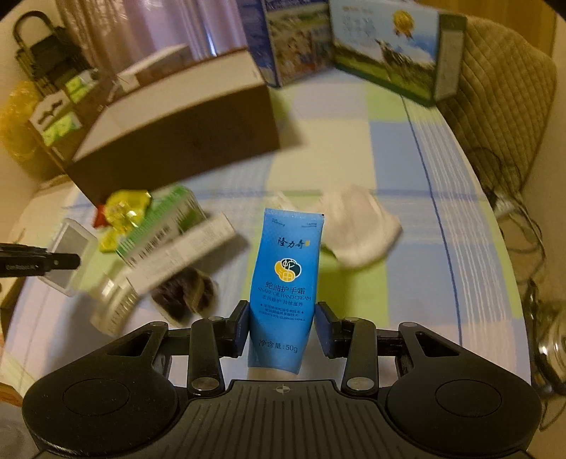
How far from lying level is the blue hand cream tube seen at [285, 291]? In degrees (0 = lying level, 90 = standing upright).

3°

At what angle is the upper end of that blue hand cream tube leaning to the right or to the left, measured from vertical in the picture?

Right by 8°

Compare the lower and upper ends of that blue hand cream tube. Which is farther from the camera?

Upper

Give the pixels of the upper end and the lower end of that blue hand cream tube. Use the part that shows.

[295, 211] and [274, 371]

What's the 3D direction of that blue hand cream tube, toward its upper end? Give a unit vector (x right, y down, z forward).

x=0.13, y=-0.85, z=0.52

